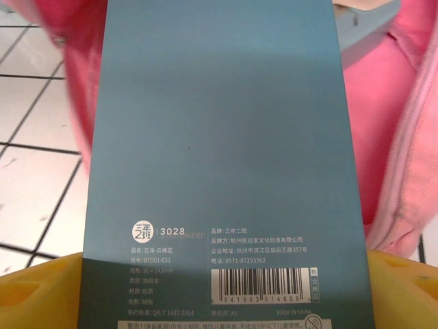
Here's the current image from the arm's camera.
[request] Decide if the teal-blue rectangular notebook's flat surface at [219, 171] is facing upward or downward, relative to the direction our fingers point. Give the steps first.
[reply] Normal (right, down, forward): (0.01, -0.26, -0.97)
Fingers: (0.00, -0.44, 0.90)
Result: Up
